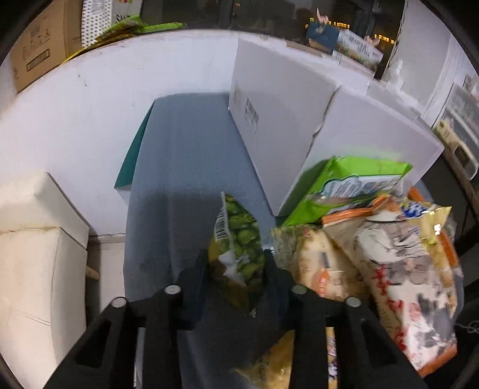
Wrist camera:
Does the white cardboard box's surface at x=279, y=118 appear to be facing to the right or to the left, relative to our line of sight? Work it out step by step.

Normal (right, down, forward): (-0.97, 0.10, -0.24)
Result: To the left

